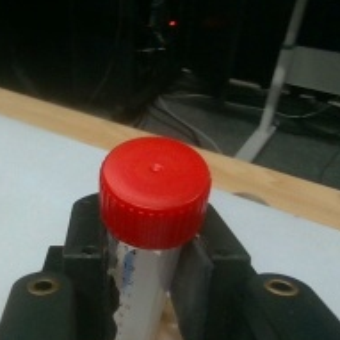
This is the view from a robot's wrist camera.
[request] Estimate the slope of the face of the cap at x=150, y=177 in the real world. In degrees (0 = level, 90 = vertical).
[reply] 14 degrees.
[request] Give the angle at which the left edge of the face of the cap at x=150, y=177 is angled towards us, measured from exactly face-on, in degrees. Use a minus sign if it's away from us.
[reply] 0
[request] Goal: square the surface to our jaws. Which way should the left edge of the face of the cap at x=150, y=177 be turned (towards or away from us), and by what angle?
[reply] Turn it 6 degrees towards us.
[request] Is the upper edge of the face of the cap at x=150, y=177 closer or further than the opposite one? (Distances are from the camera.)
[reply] Further.
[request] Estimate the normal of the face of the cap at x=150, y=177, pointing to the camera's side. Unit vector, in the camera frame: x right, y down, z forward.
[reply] (0.04, -0.67, -0.74)
